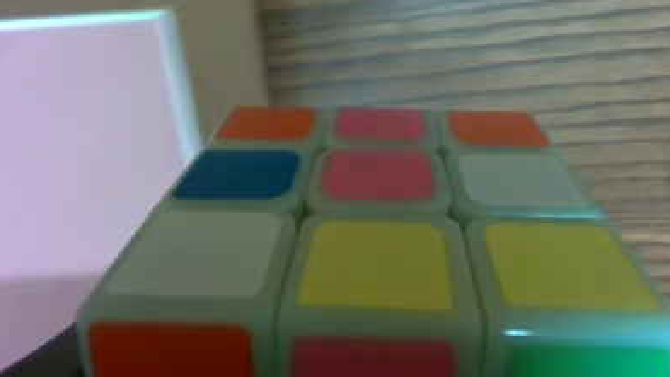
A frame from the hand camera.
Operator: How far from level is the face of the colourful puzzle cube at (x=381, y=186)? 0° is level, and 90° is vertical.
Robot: 87°.
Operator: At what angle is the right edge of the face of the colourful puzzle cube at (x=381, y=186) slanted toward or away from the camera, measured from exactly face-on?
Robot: 4° away from the camera.
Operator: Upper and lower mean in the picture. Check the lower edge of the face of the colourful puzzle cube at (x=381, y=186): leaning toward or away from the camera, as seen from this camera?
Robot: Toward the camera.
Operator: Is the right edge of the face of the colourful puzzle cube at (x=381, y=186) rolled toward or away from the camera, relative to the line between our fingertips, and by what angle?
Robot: 1° away from the camera.
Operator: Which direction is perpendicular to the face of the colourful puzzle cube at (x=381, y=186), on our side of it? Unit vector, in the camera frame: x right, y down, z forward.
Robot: (0.00, -0.86, -0.51)
